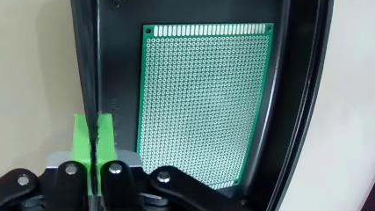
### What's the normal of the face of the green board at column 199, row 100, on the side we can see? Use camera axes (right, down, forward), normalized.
[0.33, 0.47, -0.82]

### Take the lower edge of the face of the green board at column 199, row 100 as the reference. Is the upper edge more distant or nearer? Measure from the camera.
Nearer

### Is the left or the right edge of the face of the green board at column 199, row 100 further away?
Right

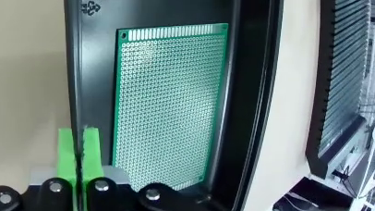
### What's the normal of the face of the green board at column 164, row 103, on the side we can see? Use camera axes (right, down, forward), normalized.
[0.59, 0.38, -0.71]

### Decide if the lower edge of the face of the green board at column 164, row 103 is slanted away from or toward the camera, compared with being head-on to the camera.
Away

